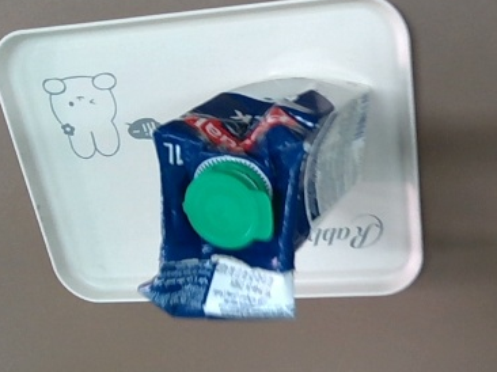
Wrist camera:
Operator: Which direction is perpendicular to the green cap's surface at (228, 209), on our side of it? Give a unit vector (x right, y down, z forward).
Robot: [-0.33, 0.24, -0.92]
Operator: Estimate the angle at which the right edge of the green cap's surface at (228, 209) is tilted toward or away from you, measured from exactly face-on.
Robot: 22 degrees toward me
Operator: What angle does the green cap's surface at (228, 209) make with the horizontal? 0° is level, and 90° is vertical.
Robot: 4 degrees
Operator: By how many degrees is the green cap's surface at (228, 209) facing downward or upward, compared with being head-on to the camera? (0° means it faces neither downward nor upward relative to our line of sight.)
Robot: 17 degrees downward
